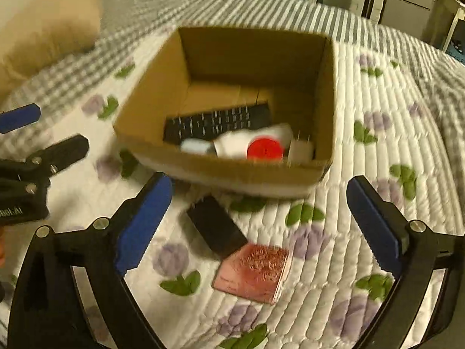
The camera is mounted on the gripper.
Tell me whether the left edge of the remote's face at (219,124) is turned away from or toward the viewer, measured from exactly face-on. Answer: Away
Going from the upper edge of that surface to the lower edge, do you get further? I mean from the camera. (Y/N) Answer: N
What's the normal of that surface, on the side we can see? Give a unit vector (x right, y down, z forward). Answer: [-0.13, -0.34, -0.93]
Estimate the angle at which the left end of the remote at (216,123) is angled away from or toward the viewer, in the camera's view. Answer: Away by 6°
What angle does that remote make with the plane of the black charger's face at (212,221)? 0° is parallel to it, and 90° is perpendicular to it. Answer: 5°
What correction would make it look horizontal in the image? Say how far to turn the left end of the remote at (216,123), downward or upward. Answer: Turn it up by 11°
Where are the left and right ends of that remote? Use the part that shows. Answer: (161,134) and (270,113)
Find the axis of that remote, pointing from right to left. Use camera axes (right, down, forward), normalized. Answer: [-0.98, 0.19, 0.07]
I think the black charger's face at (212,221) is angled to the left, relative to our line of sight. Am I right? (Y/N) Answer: Y
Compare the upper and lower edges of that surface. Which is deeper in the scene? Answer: Upper
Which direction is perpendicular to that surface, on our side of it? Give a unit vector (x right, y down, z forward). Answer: [-0.26, -0.52, -0.82]
